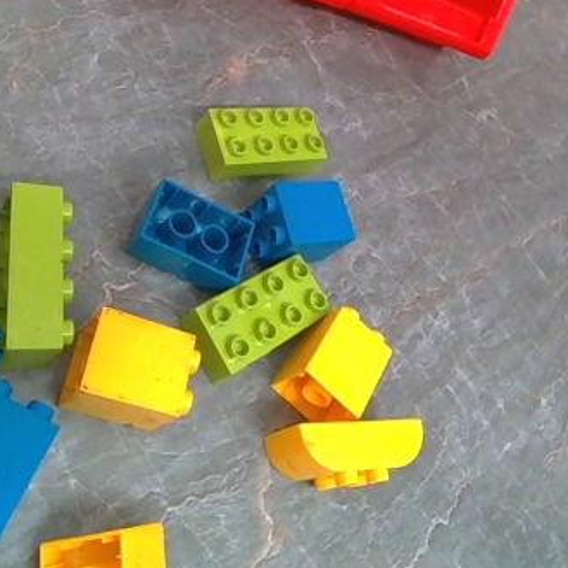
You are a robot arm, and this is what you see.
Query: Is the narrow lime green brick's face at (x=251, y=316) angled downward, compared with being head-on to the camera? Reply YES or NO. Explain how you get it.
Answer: Normal (right, down, forward): x=0.49, y=-0.30, z=-0.82
Result: NO
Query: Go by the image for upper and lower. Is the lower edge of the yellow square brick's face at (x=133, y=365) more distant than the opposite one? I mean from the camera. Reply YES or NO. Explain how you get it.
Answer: Normal (right, down, forward): x=0.50, y=-0.30, z=-0.81
Result: NO
